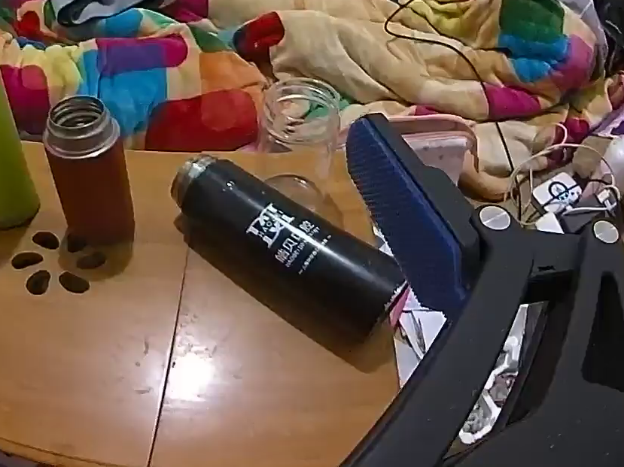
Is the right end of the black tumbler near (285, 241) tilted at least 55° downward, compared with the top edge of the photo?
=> No.
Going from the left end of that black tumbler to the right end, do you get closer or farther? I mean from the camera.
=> Closer.
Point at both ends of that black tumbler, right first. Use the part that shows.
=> (394, 305) and (178, 170)
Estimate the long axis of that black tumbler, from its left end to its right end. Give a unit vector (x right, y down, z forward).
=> [0.81, 0.51, -0.30]
